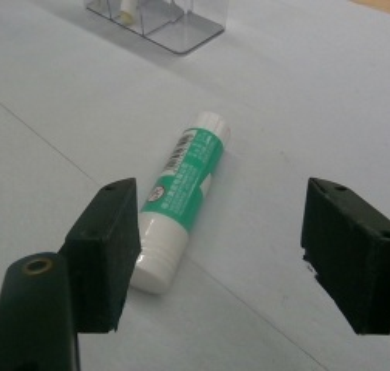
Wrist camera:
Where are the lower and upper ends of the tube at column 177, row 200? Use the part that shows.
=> column 140, row 290 and column 213, row 113
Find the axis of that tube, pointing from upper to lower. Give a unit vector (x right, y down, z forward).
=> (-0.30, 0.77, -0.56)
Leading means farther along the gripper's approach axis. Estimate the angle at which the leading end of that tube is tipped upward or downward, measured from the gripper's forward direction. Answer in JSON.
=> {"direction": "up", "degrees": 36}
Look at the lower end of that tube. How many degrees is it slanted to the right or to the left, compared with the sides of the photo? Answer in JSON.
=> {"direction": "left", "degrees": 22}
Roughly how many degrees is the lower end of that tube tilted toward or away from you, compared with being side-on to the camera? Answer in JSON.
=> {"direction": "toward", "degrees": 34}
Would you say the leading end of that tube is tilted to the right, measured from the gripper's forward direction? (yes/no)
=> Yes.
